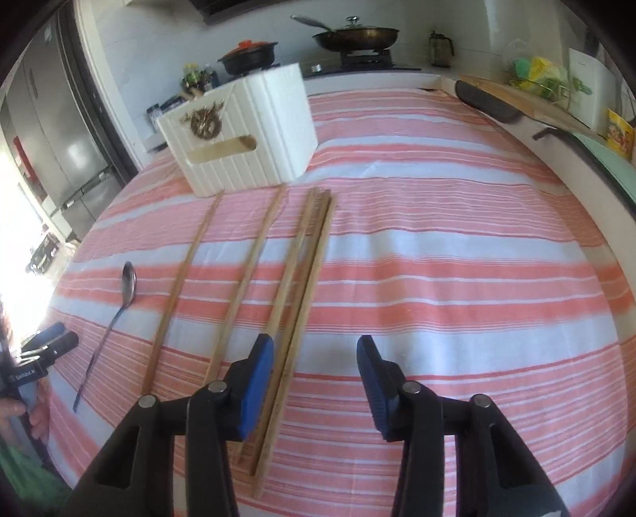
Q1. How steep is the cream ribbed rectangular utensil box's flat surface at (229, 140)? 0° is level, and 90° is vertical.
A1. 90 degrees

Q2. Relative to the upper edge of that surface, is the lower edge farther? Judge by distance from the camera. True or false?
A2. true

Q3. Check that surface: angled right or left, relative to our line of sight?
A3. left

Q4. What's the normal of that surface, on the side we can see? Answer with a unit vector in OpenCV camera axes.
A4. (-0.18, 0.77, -0.62)

